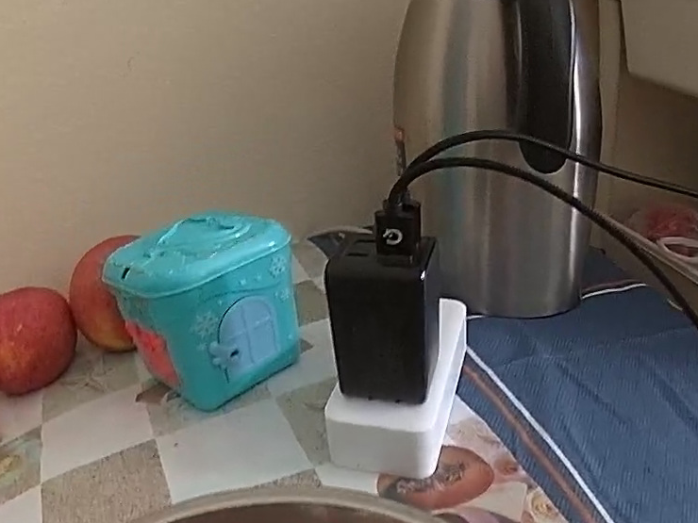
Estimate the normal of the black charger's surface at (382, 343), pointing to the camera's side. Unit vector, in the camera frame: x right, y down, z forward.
(-0.22, 0.45, -0.87)
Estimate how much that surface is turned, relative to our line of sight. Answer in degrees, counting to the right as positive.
-13
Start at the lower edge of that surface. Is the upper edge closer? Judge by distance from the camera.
Yes.
